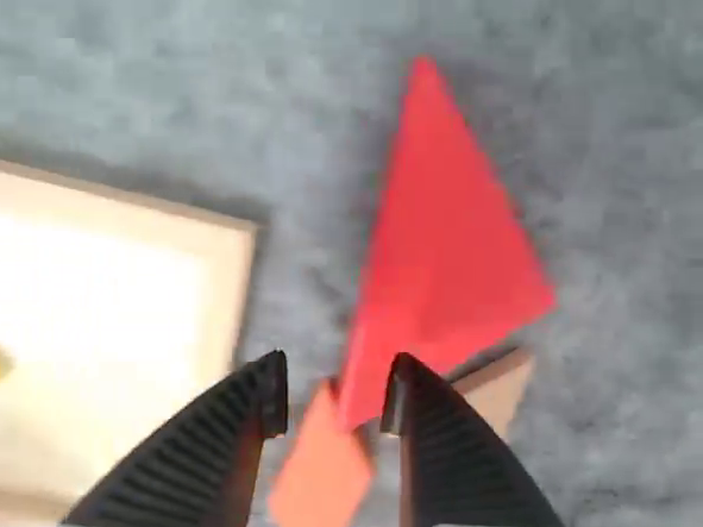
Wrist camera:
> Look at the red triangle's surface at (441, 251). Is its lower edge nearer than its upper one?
No.
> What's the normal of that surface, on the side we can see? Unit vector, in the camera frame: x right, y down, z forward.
x=0.02, y=0.37, z=-0.93
